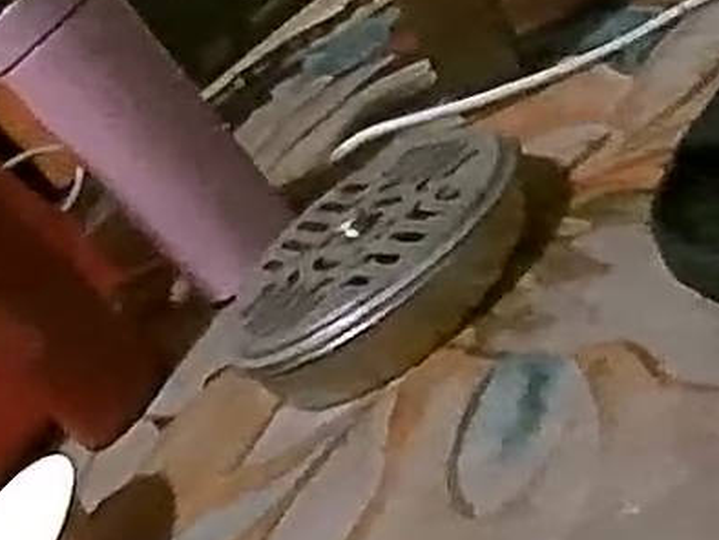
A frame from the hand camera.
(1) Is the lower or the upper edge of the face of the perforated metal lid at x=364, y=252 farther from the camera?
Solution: The upper edge.
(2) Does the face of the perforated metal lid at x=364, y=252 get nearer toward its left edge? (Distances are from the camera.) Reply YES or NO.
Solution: NO
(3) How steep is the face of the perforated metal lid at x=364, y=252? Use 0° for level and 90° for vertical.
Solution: 1 degree.
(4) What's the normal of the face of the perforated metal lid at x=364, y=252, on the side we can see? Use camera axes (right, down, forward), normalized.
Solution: (-0.57, -0.72, -0.41)
